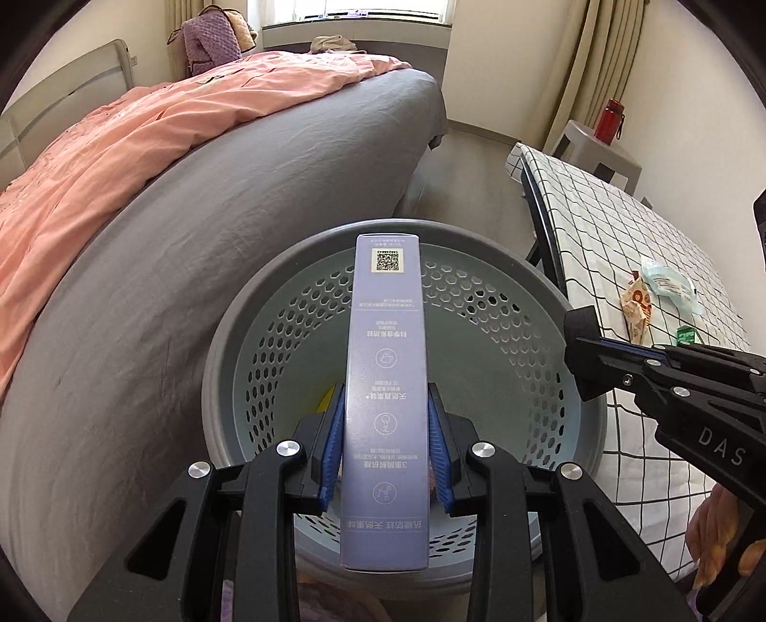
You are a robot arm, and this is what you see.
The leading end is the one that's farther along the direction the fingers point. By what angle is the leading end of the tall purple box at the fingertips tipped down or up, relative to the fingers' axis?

Up by 46°.

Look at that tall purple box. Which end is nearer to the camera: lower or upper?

Lower.

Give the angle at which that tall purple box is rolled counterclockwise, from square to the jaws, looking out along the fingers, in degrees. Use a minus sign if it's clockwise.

0

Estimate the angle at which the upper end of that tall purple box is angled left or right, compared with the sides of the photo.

0°.

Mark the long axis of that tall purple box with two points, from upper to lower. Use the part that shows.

(x=385, y=233) and (x=385, y=572)

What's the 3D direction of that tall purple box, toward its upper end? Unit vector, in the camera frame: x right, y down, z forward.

(0.01, -0.85, 0.52)

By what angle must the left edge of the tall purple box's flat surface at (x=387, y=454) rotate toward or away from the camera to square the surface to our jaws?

Turn it toward the camera by 2°.

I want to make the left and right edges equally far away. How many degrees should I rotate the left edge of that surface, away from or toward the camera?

0°.

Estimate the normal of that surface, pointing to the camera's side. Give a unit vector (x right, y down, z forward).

(-0.02, -0.53, -0.85)

